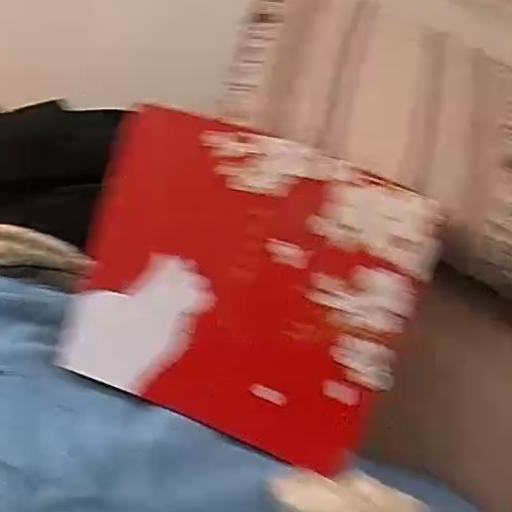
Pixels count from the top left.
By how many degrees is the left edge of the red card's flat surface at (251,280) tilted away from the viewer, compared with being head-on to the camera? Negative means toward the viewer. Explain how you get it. Normal (right, down, forward): x=-0.08, y=-0.12, z=-0.99
Result: 5
